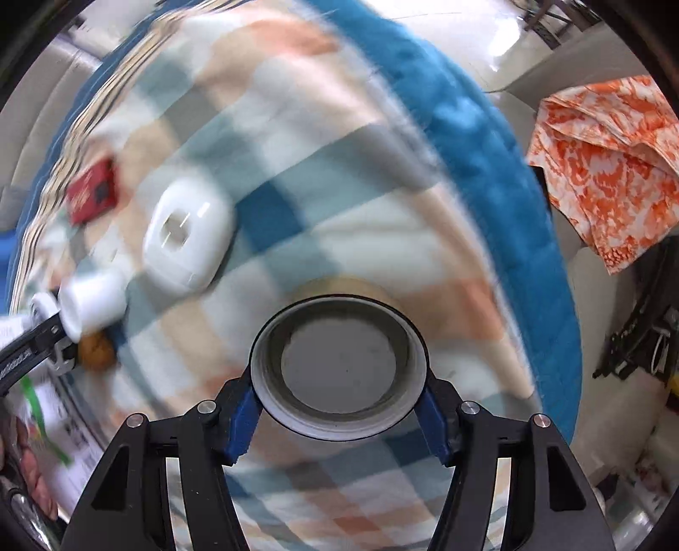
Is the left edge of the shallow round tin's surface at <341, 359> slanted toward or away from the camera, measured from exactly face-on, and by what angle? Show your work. Normal (right, down, forward): x=-0.05, y=0.07, z=-1.00
Result: 3° away
